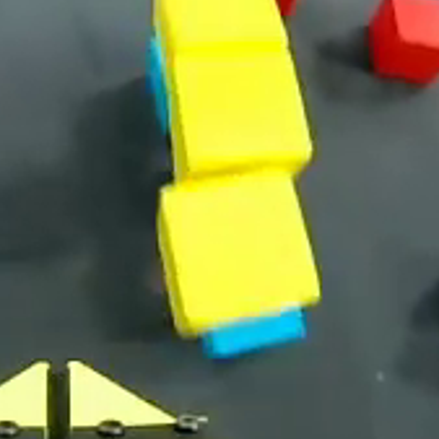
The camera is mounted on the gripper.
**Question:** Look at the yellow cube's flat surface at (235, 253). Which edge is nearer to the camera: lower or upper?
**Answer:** the lower edge

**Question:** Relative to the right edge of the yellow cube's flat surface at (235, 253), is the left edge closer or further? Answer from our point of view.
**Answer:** closer

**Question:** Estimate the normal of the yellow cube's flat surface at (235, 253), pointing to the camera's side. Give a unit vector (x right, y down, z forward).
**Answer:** [0.18, -0.24, -0.95]

